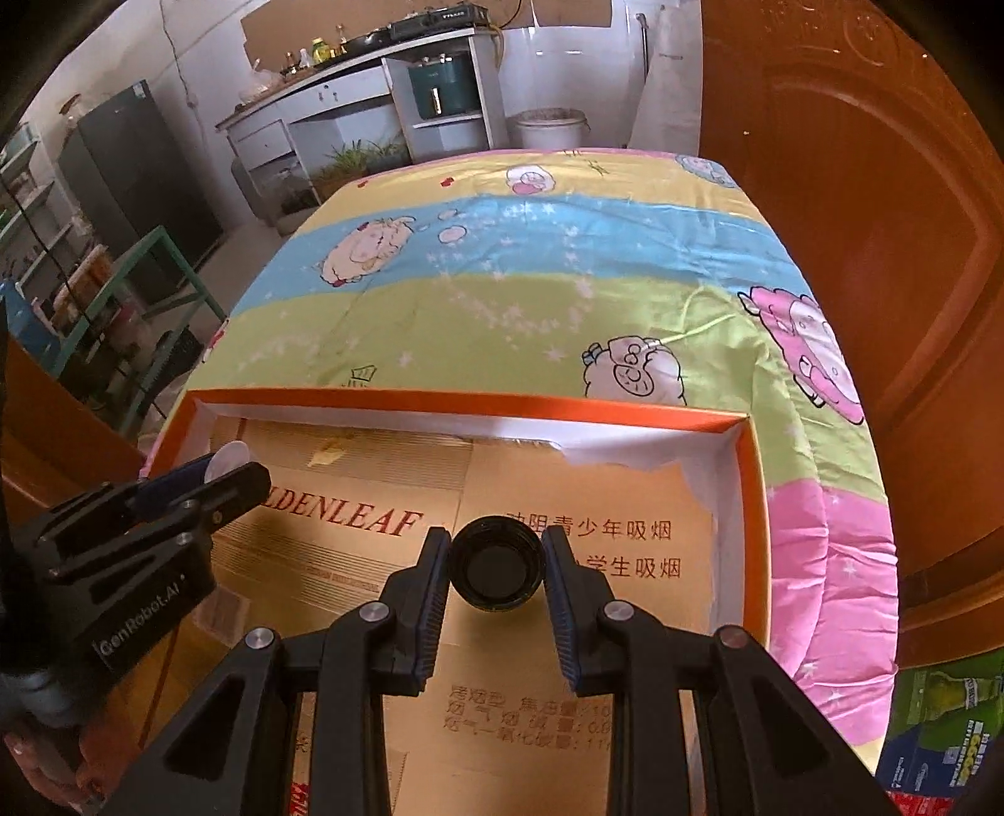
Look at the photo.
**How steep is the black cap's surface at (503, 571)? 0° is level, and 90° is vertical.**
20 degrees.

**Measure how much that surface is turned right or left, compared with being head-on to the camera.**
Left by 6 degrees.

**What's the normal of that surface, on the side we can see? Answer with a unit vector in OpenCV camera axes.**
[-0.11, -0.26, -0.96]

